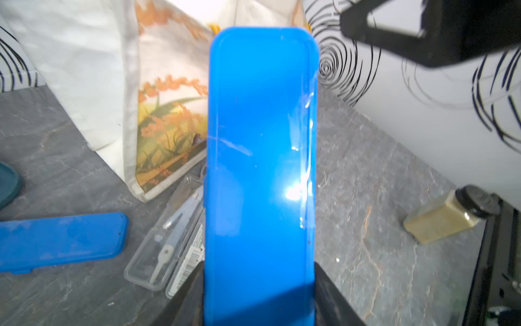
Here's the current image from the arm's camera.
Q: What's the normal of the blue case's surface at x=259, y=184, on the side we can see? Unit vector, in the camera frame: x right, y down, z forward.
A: (-0.02, -0.03, -1.00)
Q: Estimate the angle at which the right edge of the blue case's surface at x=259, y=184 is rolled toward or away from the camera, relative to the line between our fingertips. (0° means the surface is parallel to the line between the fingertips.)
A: toward the camera by 2°
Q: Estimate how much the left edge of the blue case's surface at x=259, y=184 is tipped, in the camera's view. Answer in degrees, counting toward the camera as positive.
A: -1
